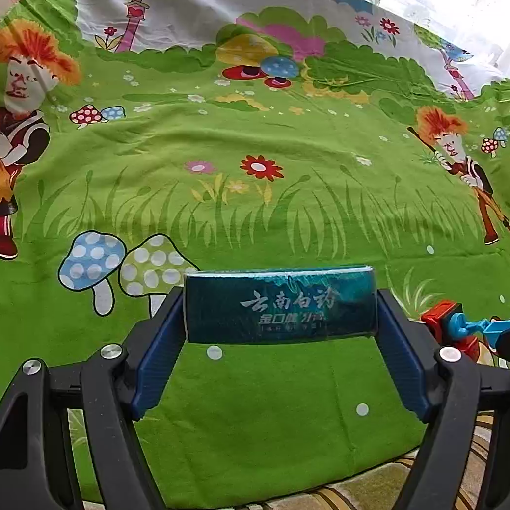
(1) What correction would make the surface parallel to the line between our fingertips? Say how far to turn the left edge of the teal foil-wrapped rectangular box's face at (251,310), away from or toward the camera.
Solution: Turn it 4° away from the camera.
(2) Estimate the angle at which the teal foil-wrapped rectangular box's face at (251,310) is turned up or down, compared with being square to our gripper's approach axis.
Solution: 25° up.
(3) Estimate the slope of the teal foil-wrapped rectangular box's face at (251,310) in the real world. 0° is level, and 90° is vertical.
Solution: 29°.
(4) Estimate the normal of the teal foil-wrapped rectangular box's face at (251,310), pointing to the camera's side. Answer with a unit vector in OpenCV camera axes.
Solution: x=0.01, y=-0.02, z=-1.00
